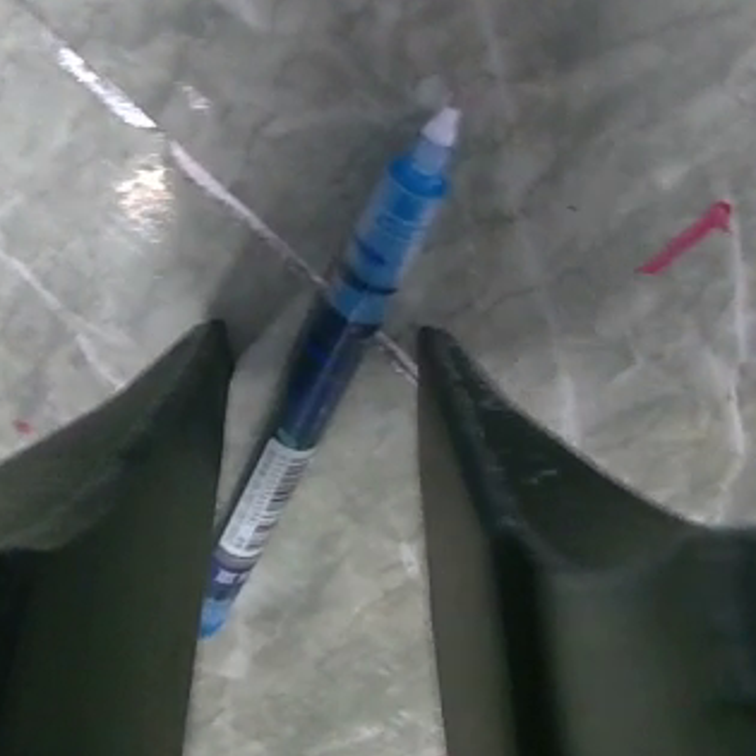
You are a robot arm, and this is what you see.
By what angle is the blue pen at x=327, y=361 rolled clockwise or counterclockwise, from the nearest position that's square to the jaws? Clockwise by 22°.
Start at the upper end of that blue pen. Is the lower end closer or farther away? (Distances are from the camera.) Farther away.
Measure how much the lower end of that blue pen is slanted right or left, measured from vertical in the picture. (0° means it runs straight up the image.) Left by 25°.
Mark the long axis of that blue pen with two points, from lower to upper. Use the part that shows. x=197, y=634 and x=448, y=107
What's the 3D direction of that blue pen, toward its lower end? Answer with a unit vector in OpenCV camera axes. (-0.37, 0.70, 0.60)
